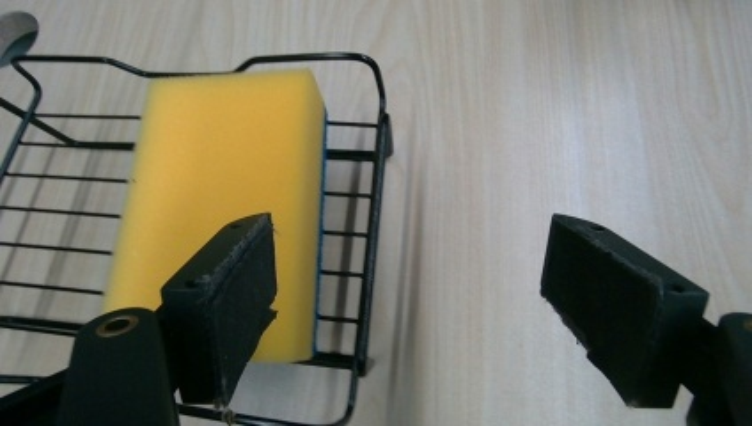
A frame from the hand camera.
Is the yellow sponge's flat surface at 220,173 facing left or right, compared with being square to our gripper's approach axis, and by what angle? 6 degrees left
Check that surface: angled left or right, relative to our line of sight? Left
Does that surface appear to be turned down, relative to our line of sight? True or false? False
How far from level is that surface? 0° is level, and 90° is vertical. 3 degrees
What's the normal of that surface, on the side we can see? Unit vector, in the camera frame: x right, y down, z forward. x=-0.08, y=-0.26, z=-0.96
